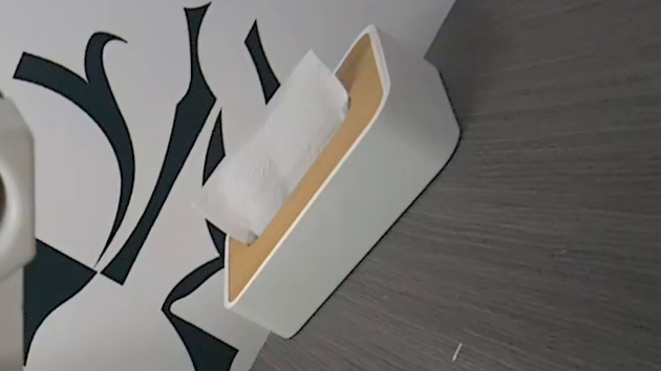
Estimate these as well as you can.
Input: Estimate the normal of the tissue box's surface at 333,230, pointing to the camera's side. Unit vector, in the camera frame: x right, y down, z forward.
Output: [0.16, 0.49, -0.86]
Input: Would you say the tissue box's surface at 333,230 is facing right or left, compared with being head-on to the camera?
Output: right
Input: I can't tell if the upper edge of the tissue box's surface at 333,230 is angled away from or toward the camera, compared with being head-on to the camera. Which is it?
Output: toward
